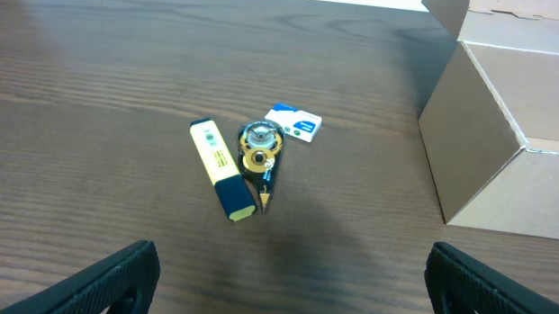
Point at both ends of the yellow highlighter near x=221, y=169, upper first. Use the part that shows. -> x=199, y=119 and x=243, y=218
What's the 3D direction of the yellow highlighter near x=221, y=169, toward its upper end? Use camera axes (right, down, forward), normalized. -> x=-0.44, y=-0.71, z=0.56
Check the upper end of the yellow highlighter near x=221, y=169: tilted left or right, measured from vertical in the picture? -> Left
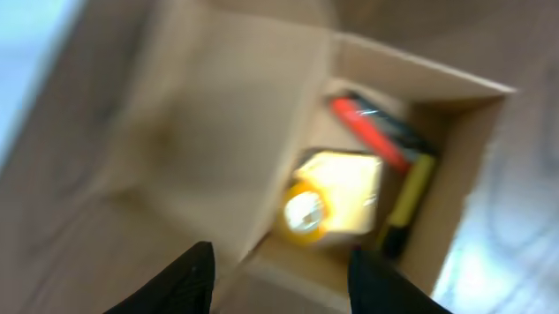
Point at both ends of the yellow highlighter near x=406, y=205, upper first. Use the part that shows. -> x=428, y=154 and x=384, y=256
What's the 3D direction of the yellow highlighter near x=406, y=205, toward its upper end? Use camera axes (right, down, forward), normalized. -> x=0.37, y=-0.93, z=-0.06
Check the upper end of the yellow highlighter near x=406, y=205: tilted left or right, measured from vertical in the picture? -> Right
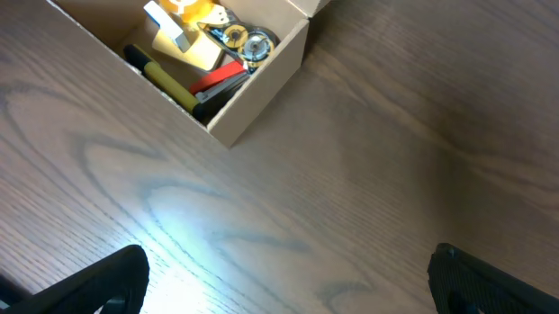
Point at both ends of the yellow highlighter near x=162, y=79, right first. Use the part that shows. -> x=195, y=108 and x=125, y=46
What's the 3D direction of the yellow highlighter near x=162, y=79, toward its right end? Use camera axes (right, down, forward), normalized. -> x=0.75, y=0.64, z=-0.16
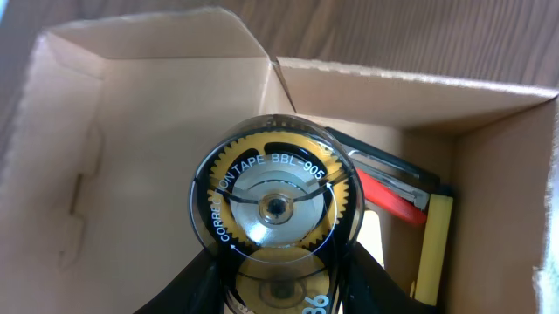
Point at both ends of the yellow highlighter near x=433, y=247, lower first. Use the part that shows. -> x=424, y=303 and x=442, y=195
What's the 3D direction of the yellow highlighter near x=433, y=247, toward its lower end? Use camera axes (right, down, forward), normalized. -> x=-0.20, y=0.98, z=-0.08
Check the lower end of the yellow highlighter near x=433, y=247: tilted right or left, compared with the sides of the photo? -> Left
